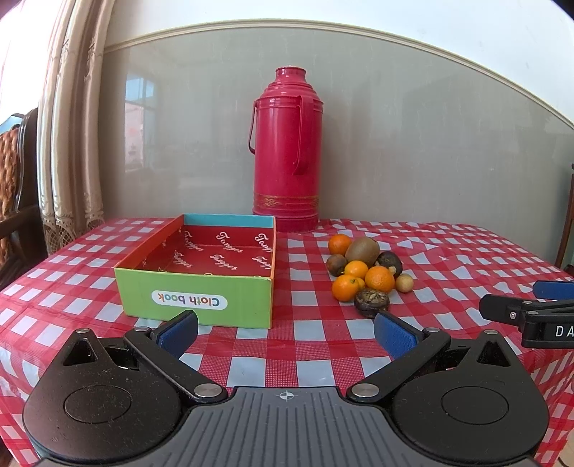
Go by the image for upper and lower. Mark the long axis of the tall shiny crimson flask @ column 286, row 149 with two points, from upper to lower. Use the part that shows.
column 285, row 66 and column 287, row 232
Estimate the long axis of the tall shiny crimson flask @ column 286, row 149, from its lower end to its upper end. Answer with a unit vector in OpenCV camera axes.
[-0.01, -0.95, -0.30]
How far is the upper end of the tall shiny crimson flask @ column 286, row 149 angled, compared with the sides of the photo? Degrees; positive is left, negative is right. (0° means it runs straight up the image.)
1
